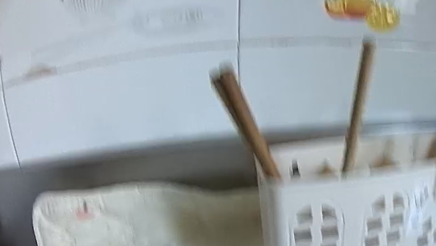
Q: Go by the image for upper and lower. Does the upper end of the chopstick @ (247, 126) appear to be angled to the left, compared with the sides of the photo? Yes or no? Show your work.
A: Ends: upper (219, 72); lower (276, 179)
Result: yes
